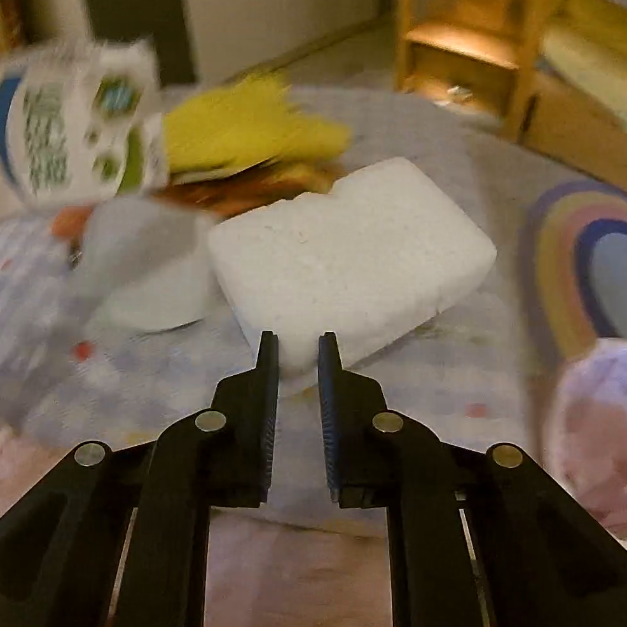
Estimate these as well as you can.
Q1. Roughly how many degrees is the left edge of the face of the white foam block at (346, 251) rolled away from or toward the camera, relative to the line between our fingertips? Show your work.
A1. Normal (right, down, forward): x=0.00, y=-0.49, z=-0.87
Line between the fingertips: x=1.00, y=0.00, z=0.04
Result: 2 degrees away from the camera

